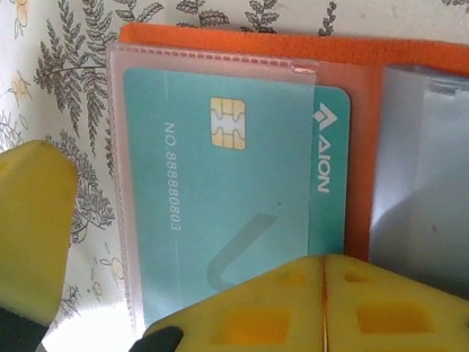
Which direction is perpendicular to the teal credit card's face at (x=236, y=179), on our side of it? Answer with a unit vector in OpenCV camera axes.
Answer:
(-0.49, 0.39, -0.78)
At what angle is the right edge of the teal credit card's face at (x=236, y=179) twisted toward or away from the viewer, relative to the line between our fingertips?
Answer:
19° toward
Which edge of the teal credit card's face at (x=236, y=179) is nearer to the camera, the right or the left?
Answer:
right
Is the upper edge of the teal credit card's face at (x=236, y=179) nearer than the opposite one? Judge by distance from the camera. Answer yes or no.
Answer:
yes
